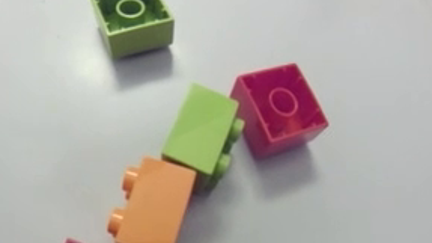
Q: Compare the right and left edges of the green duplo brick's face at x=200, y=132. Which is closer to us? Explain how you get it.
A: Normal (right, down, forward): (0.19, -0.42, -0.89)
Result: left
